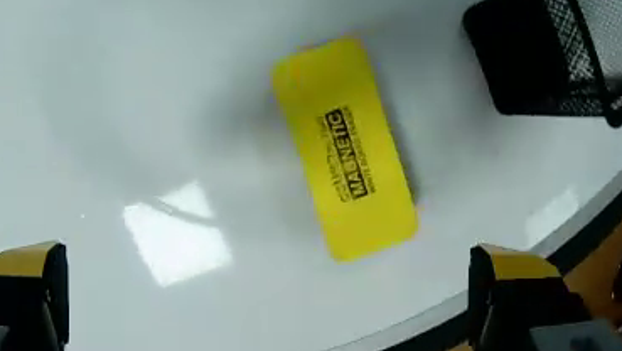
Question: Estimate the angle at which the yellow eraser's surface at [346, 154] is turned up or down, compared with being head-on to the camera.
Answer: Down by 6°.

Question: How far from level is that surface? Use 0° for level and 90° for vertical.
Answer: 2°.

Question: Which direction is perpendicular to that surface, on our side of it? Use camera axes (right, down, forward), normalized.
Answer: [0.02, 0.15, -0.99]

